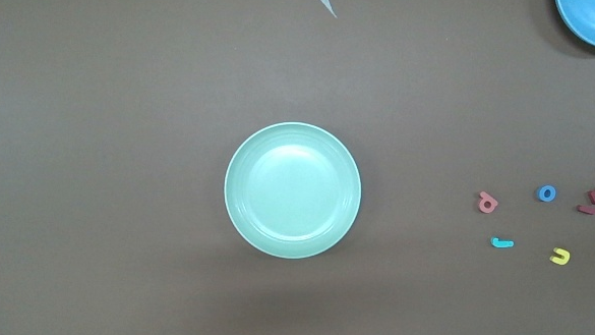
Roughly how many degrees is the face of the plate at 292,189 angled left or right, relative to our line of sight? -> Left by 1°
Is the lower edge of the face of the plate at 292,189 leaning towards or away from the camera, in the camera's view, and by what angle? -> Away by 4°
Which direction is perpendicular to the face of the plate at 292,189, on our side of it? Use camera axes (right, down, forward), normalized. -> x=0.00, y=0.01, z=-1.00
